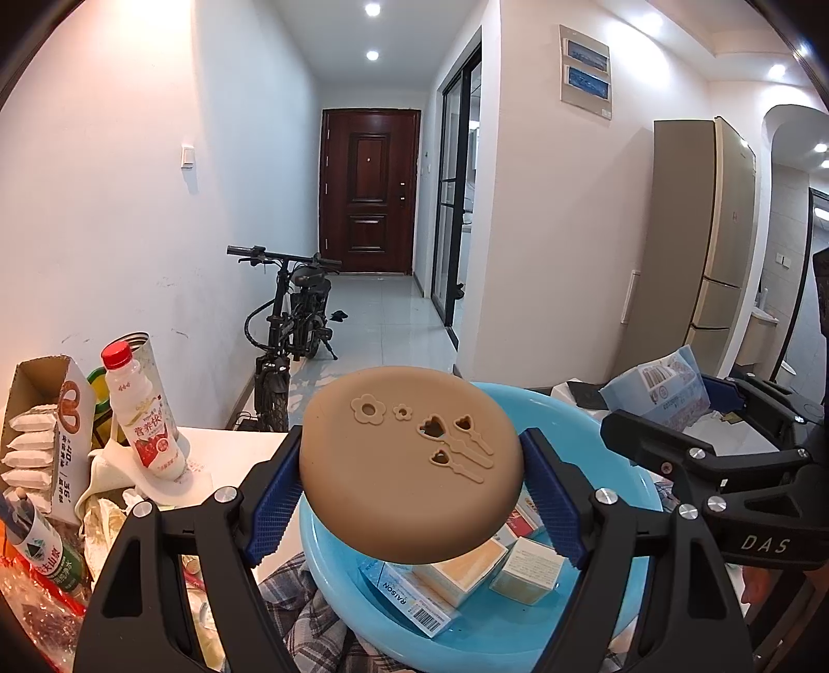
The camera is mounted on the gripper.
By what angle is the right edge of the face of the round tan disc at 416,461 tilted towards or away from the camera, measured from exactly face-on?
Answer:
9 degrees away from the camera
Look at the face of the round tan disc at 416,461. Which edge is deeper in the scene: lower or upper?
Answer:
the upper edge
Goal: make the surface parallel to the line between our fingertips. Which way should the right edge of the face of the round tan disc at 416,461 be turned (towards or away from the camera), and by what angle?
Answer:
turn it 6 degrees towards the camera
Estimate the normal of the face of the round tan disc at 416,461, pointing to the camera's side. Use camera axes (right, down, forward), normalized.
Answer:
x=0.13, y=-0.79, z=-0.60
